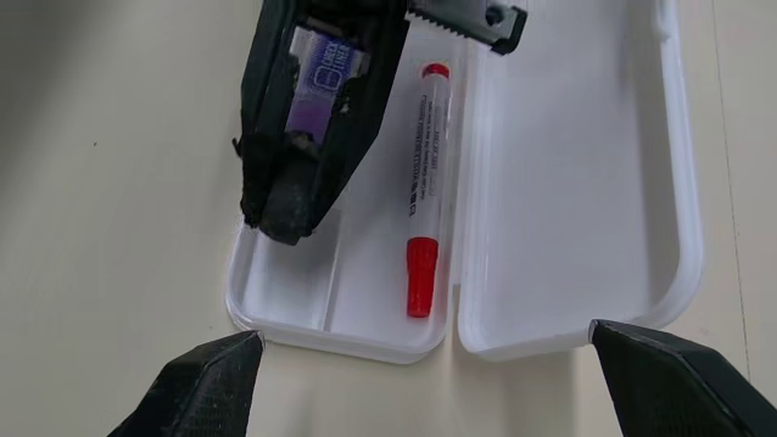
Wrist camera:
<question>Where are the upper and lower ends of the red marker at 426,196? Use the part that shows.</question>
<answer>435,63 and 417,318</answer>
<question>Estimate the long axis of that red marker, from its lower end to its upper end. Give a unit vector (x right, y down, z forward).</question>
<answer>[0.09, -0.87, 0.48]</answer>
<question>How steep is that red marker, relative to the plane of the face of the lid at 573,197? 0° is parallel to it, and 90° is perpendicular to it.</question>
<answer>3°.</answer>
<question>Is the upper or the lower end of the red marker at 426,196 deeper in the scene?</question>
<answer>Upper.</answer>
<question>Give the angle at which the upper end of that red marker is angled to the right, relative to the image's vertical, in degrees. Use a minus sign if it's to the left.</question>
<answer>4</answer>
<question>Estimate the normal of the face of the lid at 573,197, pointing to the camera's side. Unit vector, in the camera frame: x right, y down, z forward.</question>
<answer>[-0.87, -0.34, -0.35]</answer>
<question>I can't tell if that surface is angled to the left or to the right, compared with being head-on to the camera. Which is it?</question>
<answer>Left.</answer>
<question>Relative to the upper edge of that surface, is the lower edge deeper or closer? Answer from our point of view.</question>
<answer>Closer.</answer>
